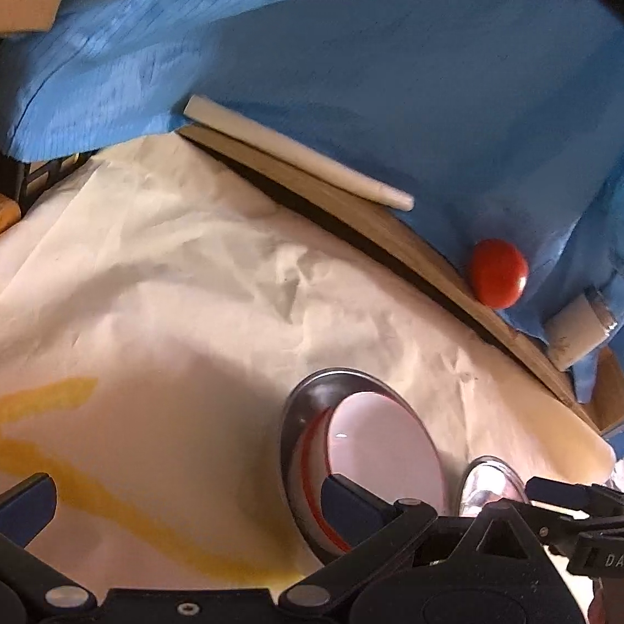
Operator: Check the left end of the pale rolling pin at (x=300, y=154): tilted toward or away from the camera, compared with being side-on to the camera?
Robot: toward the camera
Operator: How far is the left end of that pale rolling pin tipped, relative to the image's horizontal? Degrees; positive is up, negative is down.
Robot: 25
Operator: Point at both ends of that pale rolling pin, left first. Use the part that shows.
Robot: (x=184, y=108) and (x=409, y=214)
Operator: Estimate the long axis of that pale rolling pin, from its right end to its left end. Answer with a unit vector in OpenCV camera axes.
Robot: (-0.83, -0.30, -0.47)
